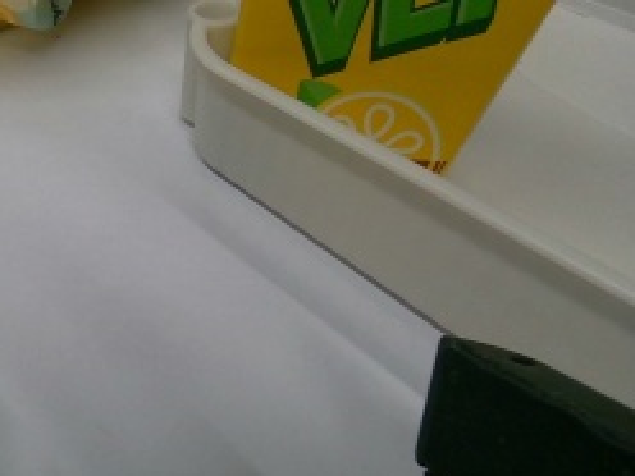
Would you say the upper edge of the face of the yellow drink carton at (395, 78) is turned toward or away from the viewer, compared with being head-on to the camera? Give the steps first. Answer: Normal (right, down, forward): (-0.16, 0.62, -0.77)
Result: Toward the viewer.
